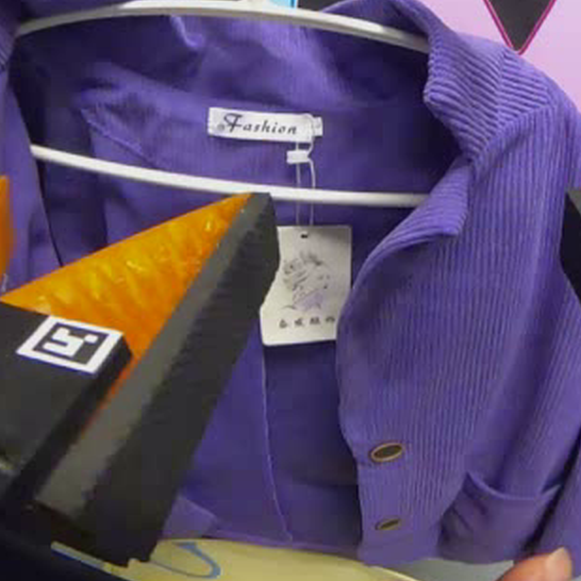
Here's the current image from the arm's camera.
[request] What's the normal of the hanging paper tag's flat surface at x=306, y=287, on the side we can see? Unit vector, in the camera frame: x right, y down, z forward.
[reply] x=0.17, y=0.55, z=-0.82
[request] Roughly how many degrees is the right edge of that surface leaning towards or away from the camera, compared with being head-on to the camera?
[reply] Away from the camera by 13 degrees
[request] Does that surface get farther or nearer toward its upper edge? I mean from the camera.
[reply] Nearer
